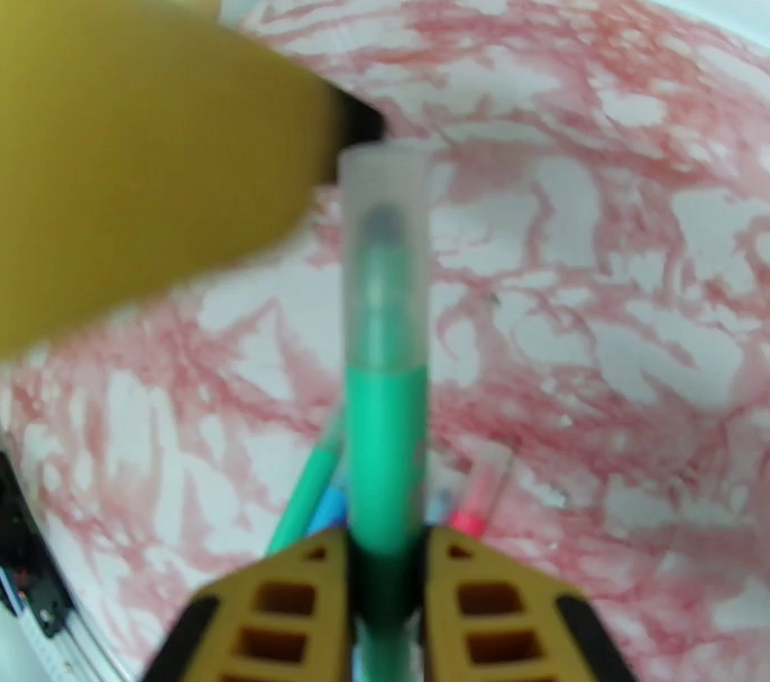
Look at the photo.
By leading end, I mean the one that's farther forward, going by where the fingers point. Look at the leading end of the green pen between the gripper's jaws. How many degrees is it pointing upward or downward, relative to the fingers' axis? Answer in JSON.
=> {"direction": "up", "degrees": 66}
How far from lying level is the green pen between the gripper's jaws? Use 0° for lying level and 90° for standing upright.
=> 25°
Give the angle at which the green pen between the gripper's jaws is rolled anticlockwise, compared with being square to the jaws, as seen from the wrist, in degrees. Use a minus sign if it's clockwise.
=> -1
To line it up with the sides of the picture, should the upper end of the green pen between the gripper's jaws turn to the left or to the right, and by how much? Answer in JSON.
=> {"turn": "none", "degrees": 0}
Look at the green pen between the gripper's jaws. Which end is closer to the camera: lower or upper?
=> the upper end
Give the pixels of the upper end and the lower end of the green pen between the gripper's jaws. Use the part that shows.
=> 386,144 and 385,681
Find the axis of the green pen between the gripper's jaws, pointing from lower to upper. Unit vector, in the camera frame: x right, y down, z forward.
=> x=0.00, y=-0.99, z=-0.10
